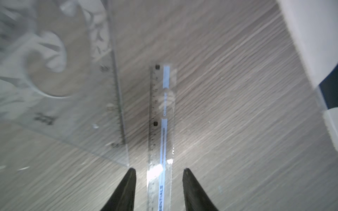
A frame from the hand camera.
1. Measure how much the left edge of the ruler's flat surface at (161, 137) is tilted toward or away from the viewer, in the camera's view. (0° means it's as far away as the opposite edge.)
Toward by 5°.
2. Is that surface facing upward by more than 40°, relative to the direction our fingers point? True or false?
False.
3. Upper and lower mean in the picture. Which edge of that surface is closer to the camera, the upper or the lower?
Upper.
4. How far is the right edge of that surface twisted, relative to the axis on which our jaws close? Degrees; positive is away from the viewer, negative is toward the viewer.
6
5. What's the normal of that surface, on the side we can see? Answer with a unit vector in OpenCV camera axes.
[0.14, 0.12, -0.98]
